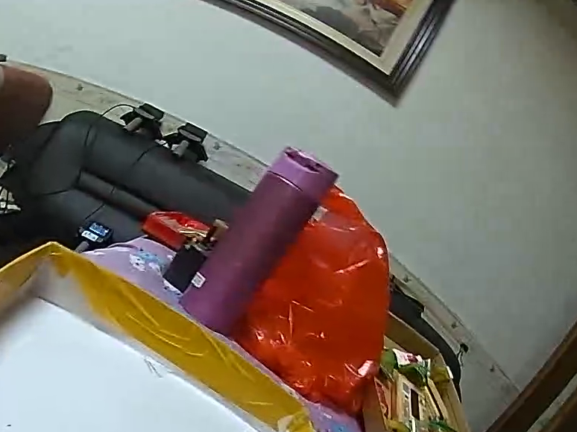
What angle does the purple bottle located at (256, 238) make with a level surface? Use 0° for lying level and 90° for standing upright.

81 degrees.

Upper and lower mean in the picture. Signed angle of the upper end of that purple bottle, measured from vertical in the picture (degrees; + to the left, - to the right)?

-32

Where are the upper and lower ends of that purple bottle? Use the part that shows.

(309, 153) and (202, 324)

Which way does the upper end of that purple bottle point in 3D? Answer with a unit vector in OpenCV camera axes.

(0.54, -0.84, 0.11)

